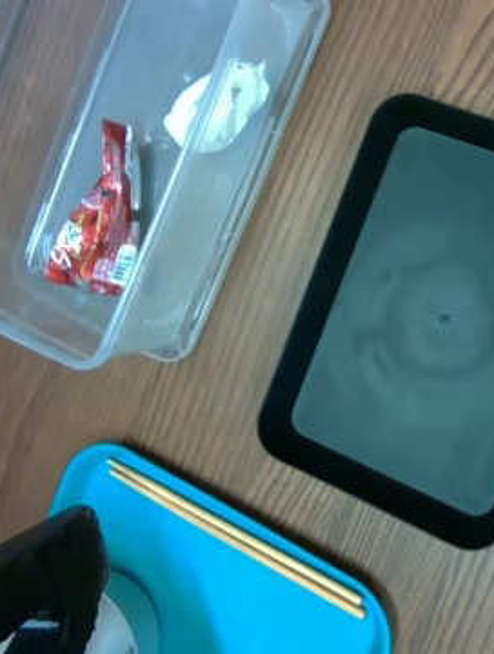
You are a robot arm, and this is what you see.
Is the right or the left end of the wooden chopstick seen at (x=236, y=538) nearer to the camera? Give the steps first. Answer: Ends: right (x=366, y=611); left (x=105, y=464)
Axis, left to right (right, down, forward): x=0.82, y=0.39, z=-0.42
Result: the right end
